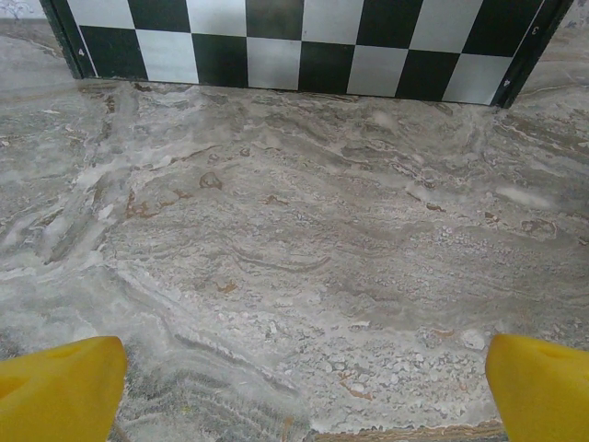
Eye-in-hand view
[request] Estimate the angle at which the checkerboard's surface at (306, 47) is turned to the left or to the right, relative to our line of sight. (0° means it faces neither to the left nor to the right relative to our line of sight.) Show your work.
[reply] Normal (right, down, forward): x=-0.02, y=0.78, z=-0.63
Result: 0°
